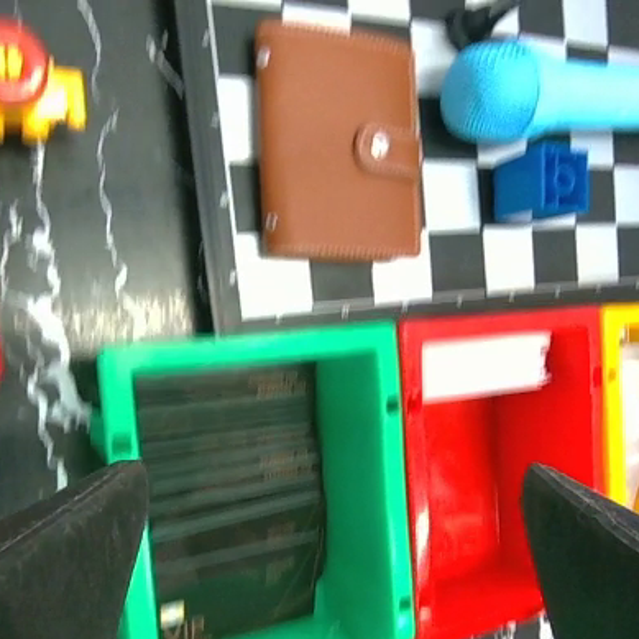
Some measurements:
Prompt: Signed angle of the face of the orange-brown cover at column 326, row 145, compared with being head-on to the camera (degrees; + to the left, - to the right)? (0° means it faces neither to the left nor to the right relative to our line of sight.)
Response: -24

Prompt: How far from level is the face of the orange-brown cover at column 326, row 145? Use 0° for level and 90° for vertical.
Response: 2°.

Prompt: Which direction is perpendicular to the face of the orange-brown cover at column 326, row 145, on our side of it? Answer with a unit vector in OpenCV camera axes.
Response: (0.38, -0.05, -0.92)

